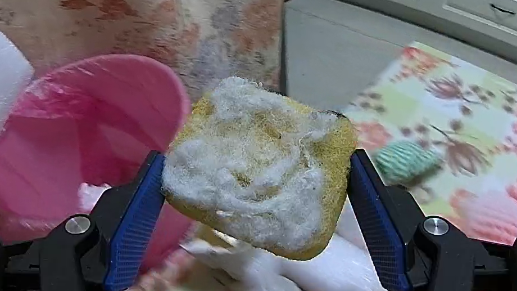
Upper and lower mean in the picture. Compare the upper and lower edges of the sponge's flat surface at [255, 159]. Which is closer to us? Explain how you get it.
Normal (right, down, forward): [-0.09, -0.50, -0.86]
Result: the lower edge
